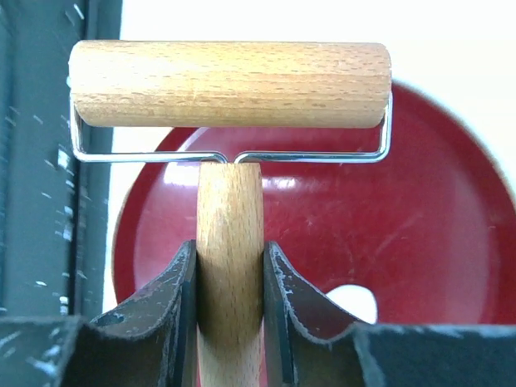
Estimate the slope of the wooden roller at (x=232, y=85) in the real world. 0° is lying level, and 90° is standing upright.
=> 6°.
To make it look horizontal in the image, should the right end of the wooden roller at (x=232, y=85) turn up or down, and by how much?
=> 0°.
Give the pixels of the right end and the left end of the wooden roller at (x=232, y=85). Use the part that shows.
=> (x=390, y=85) and (x=70, y=87)
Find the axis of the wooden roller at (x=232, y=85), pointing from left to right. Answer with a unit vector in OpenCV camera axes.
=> [1.00, 0.00, 0.04]
